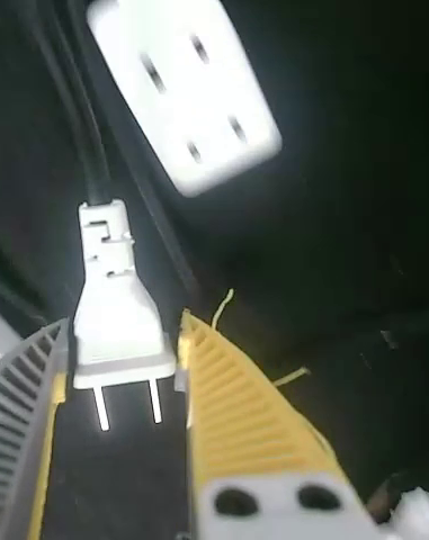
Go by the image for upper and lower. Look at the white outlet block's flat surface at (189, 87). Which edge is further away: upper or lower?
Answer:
the lower edge
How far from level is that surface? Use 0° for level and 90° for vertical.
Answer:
3 deg
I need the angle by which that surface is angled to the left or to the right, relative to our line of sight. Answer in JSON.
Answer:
{"direction": "right", "degrees": 6}
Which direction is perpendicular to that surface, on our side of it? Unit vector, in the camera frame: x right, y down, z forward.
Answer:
[0.15, 0.52, -0.84]
